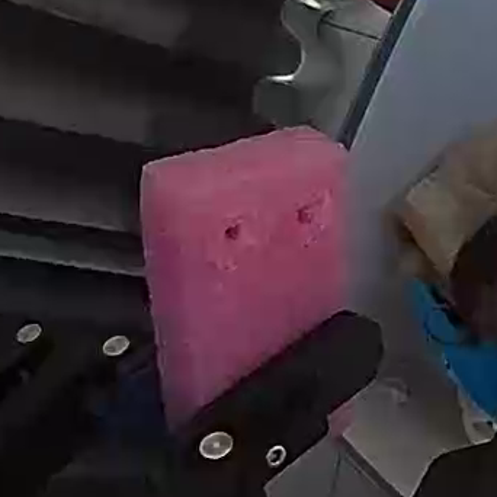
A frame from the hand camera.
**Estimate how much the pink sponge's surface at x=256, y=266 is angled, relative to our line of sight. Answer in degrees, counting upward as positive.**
-21

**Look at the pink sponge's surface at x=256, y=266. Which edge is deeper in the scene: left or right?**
Right.

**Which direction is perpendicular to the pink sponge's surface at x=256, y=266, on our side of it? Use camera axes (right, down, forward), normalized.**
x=0.52, y=0.29, z=-0.80

